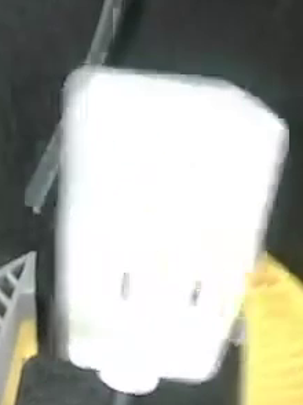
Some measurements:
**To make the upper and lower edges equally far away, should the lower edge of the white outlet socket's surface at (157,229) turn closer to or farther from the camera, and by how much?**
turn it 22° closer to the camera

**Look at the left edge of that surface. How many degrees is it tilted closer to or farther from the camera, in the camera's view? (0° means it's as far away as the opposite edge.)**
1° closer

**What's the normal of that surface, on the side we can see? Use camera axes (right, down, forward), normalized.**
x=0.01, y=0.34, z=-0.94

